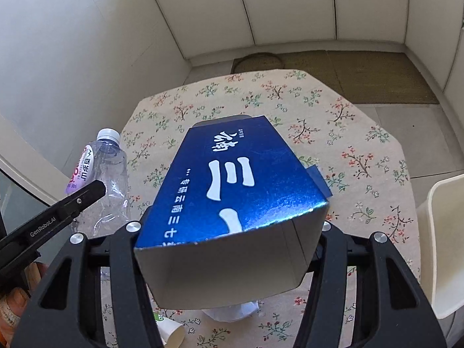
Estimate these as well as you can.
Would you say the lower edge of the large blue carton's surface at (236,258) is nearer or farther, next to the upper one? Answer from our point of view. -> Farther
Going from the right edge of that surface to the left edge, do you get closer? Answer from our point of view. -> Yes
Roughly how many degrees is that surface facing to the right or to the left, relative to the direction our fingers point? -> To the right by 6°
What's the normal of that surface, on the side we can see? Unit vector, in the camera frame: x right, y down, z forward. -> (0.12, 0.39, -0.91)
